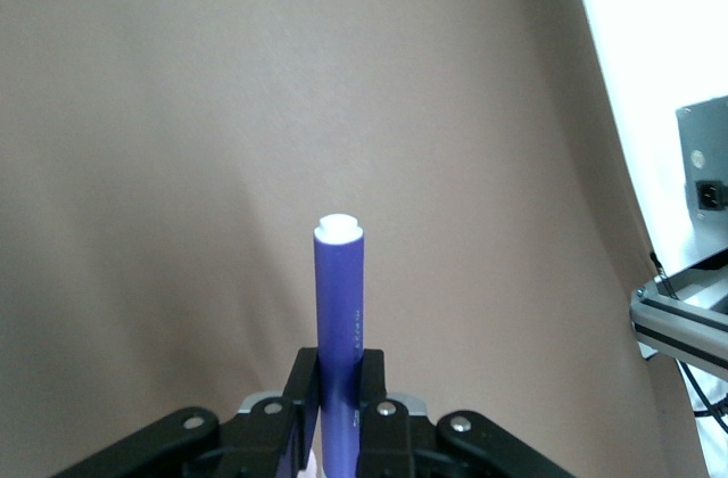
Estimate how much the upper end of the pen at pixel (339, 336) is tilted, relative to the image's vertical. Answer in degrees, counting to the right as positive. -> 0
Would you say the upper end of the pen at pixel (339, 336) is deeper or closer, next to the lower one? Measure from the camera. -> Closer.
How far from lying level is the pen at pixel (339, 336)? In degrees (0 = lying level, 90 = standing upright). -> 10°.
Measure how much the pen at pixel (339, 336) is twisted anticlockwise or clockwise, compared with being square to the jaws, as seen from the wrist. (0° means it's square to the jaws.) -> 2° clockwise.
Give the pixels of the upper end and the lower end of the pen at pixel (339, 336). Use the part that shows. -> (338, 214) and (340, 477)
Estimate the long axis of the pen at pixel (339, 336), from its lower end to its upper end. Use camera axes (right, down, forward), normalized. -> (0.01, -0.95, -0.32)
